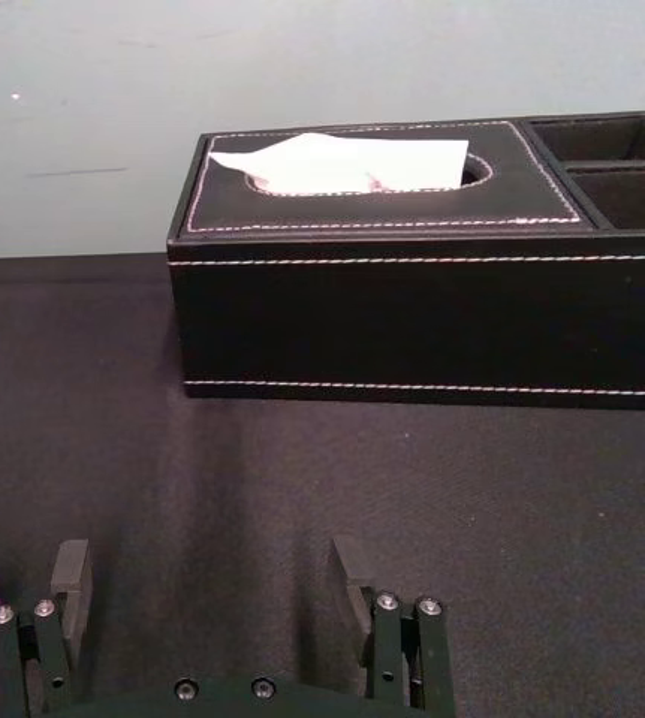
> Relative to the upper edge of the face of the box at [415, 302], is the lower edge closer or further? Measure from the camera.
Further
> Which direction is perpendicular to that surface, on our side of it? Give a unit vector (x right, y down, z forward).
x=0.02, y=0.67, z=-0.74
